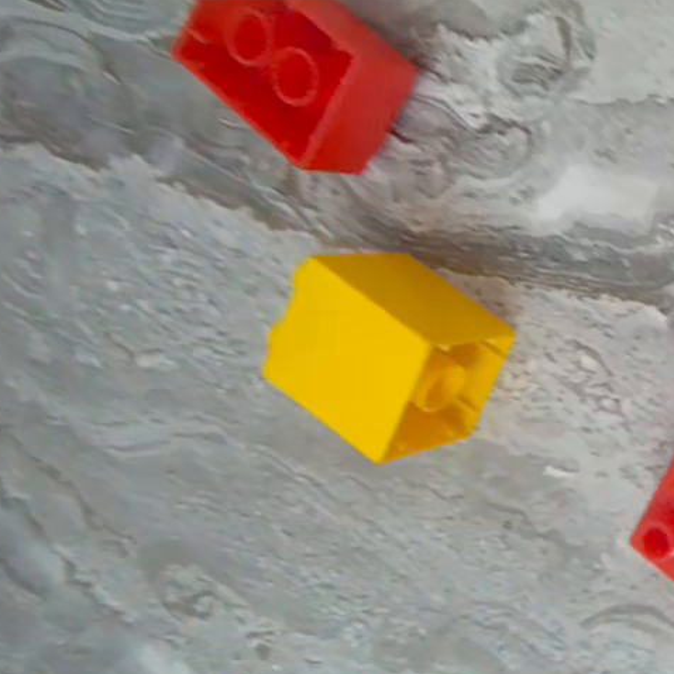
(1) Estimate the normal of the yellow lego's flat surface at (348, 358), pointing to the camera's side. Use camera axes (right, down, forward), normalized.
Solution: [-0.70, 0.08, -0.71]
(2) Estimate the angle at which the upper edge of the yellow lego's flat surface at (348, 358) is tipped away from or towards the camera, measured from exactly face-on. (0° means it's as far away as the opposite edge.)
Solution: Towards the camera by 8°.
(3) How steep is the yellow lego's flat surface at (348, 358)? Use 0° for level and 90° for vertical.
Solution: 1°.
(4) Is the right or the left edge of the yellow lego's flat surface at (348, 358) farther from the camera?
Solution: The left edge.
